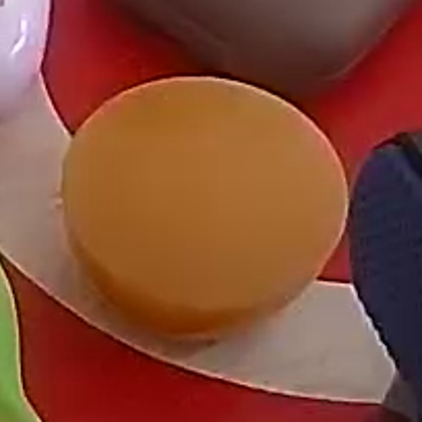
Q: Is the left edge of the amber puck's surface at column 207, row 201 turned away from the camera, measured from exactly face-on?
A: no
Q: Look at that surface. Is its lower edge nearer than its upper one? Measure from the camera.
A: yes
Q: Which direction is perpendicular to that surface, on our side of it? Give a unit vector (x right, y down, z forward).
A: x=0.19, y=-0.54, z=-0.82
